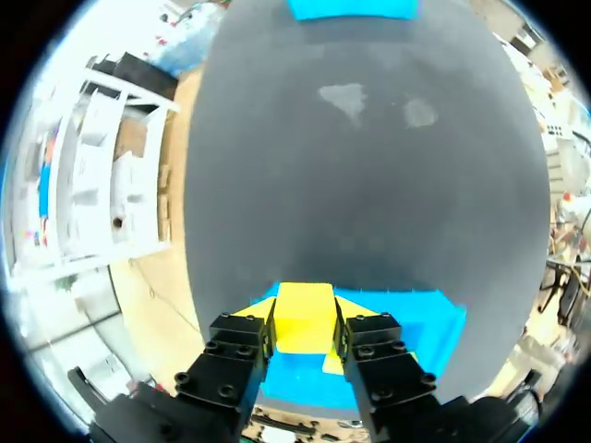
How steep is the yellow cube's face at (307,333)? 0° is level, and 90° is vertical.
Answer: 14°.
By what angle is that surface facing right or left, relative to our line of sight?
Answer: 3° left.
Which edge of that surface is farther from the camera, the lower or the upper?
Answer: Lower.
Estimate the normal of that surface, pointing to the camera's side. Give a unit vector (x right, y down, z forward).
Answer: x=-0.10, y=0.25, z=-0.96
